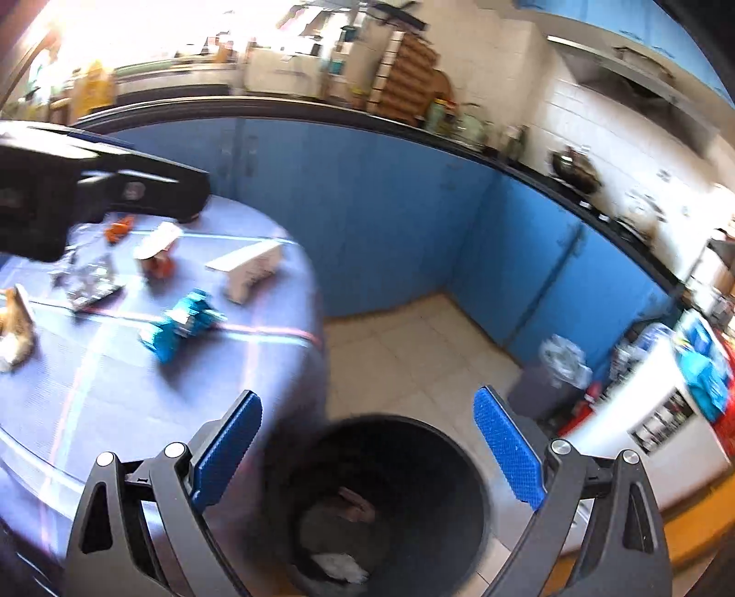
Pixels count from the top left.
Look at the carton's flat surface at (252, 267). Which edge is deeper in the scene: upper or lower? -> lower
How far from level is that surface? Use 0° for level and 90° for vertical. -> 73°
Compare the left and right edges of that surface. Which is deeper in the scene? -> right
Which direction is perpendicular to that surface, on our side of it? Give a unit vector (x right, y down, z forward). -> [0.85, 0.25, -0.46]
